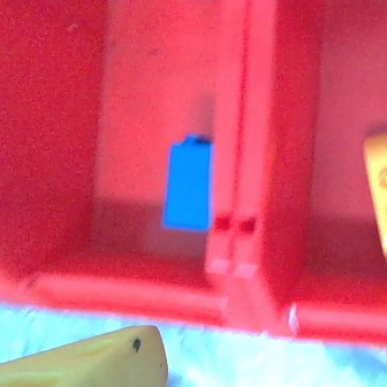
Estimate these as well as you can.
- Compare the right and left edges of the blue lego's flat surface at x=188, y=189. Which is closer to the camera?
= the right edge
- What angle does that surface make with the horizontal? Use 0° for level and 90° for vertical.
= 3°
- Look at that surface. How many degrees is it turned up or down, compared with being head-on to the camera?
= 0°
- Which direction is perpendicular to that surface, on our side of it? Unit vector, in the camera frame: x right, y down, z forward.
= x=-0.48, y=0.01, z=-0.88
